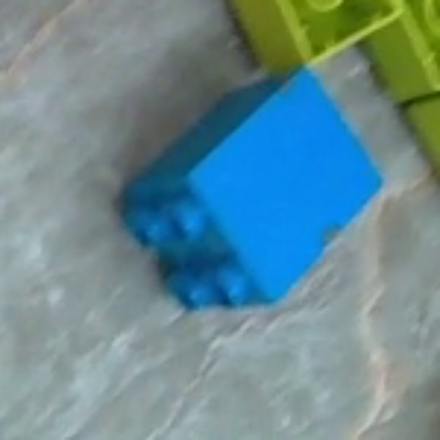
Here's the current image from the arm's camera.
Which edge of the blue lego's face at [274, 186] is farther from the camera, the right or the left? the right edge
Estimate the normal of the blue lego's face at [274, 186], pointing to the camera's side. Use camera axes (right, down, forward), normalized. [0.49, -0.07, -0.87]
